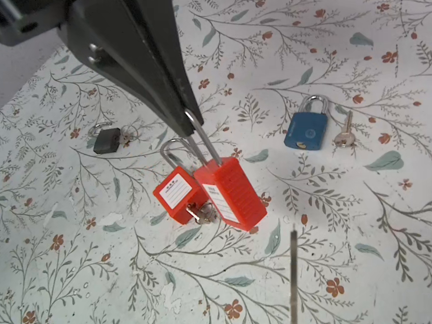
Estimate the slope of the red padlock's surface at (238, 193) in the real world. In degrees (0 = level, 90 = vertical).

64°

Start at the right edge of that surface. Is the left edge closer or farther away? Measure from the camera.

Closer

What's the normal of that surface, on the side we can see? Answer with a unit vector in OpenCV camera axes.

(0.41, 0.03, -0.91)

